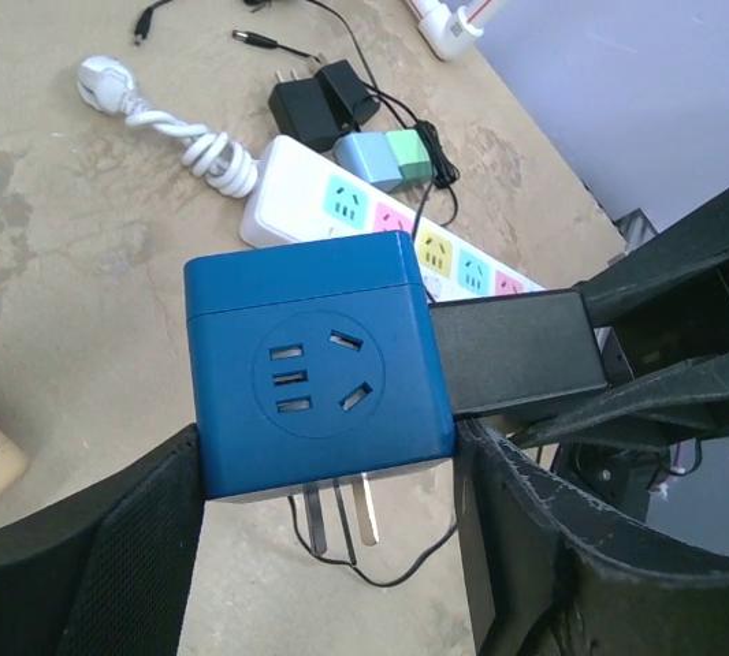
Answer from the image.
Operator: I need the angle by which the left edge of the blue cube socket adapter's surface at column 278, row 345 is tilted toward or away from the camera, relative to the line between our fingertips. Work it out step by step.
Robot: Normal (right, down, forward): x=0.04, y=-0.36, z=-0.93
Line between the fingertips: x=1.00, y=0.01, z=0.00
Result: 2 degrees toward the camera
